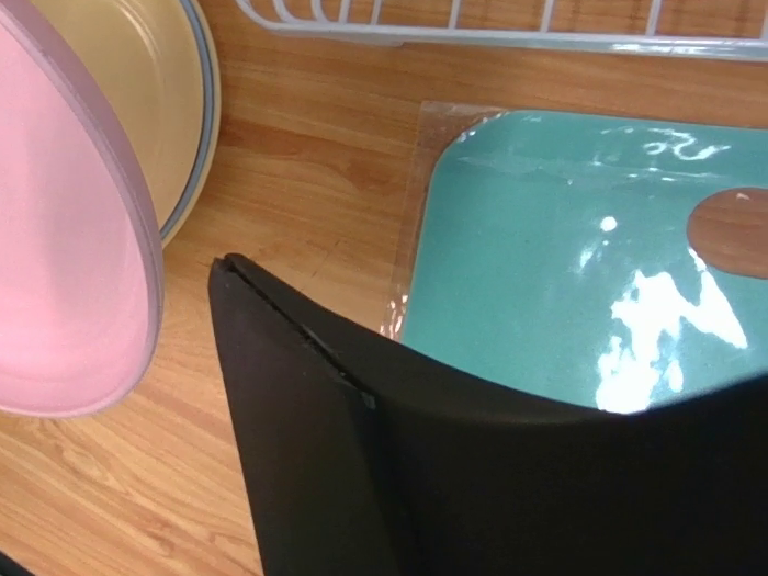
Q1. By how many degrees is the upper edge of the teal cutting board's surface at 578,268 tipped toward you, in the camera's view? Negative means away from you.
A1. 3

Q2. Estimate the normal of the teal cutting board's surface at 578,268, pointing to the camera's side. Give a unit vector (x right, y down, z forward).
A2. (-0.14, 0.08, -0.99)

